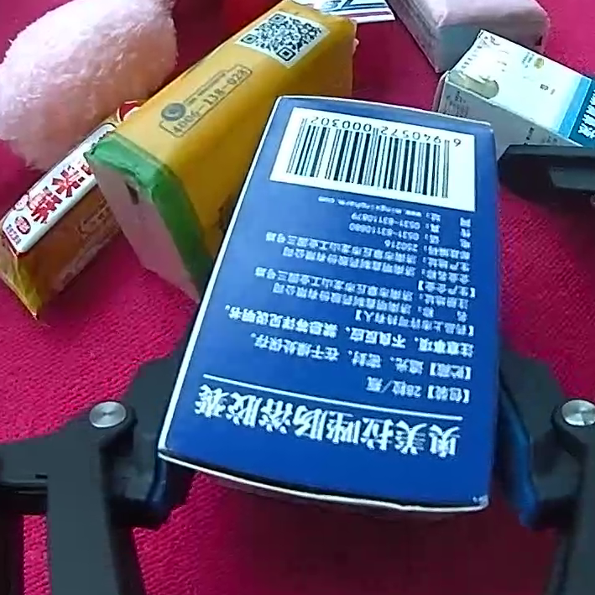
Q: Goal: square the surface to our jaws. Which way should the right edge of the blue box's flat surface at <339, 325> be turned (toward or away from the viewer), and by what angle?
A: Turn it toward the viewer by 3°.
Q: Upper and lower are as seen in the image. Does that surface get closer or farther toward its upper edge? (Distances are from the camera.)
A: Farther.
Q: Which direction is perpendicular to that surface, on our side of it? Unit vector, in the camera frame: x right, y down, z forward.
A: [0.00, -0.42, -0.91]
